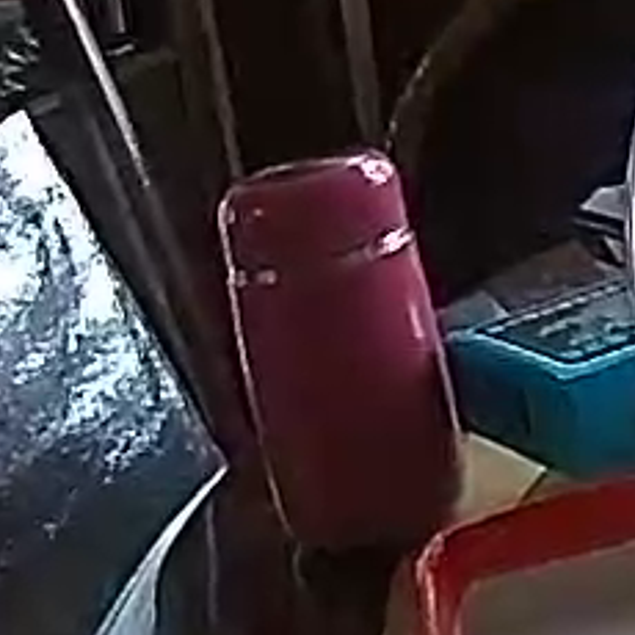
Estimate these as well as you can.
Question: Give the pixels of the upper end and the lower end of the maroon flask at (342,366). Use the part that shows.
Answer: (301,161) and (389,570)

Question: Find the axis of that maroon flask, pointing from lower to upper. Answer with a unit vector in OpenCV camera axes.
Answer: [-0.23, -0.96, -0.15]

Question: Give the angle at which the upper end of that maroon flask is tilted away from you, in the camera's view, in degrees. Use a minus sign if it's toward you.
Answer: -11

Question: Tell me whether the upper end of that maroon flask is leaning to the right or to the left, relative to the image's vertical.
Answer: Left

